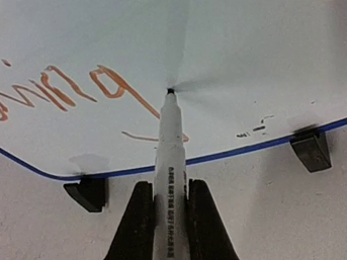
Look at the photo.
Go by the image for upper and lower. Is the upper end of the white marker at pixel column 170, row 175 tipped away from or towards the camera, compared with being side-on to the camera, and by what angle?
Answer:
away by 54°
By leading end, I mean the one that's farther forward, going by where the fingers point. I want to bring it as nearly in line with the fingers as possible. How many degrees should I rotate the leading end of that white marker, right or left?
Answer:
turn it left by 1°
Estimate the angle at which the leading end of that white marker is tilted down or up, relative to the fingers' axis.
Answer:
down by 12°
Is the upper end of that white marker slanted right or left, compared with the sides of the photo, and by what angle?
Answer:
right by 1°
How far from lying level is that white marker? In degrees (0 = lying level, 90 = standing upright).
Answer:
38°
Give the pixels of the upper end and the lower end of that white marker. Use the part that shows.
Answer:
column 172, row 90 and column 169, row 259
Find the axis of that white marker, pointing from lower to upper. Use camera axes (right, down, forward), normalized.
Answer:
(0.01, -0.54, 0.84)
